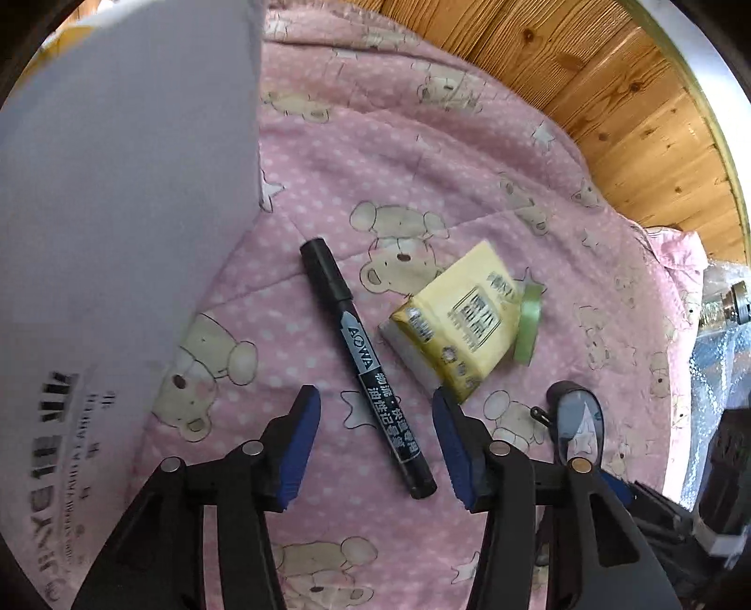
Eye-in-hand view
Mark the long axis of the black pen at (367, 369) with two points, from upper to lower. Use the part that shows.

(309, 240) and (429, 495)

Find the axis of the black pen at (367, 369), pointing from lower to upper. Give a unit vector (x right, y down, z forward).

(-0.42, -0.89, 0.15)

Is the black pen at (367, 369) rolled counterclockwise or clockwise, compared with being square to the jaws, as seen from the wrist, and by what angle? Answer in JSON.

{"direction": "CCW", "degrees": 27}

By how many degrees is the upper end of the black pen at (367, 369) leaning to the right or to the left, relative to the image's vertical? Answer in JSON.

{"direction": "left", "degrees": 25}

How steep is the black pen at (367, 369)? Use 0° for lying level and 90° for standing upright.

1°.

